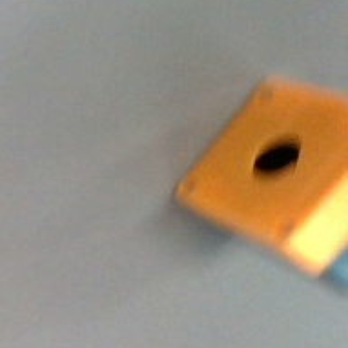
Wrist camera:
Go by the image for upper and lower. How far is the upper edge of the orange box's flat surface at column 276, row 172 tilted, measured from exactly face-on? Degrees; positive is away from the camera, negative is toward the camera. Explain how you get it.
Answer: Normal (right, down, forward): [-0.53, -0.46, -0.72]
Result: 31
